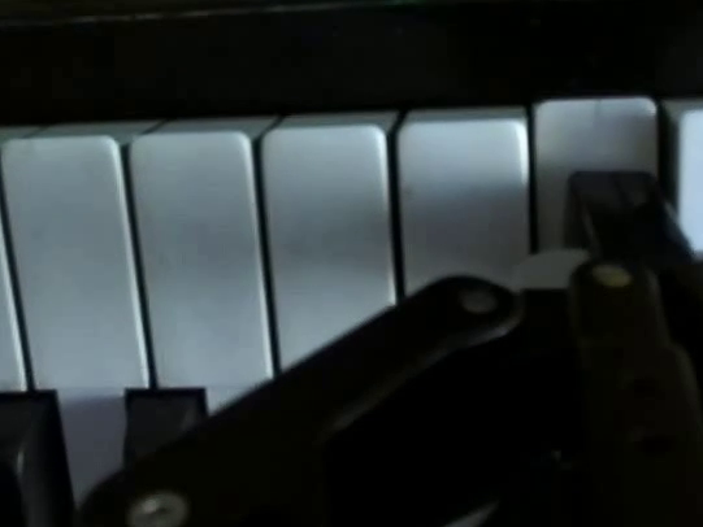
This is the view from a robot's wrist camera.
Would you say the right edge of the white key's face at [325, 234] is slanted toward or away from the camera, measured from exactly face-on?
toward the camera
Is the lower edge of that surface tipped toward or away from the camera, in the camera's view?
away from the camera
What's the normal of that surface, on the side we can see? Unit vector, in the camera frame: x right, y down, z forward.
(-0.15, 0.33, -0.93)
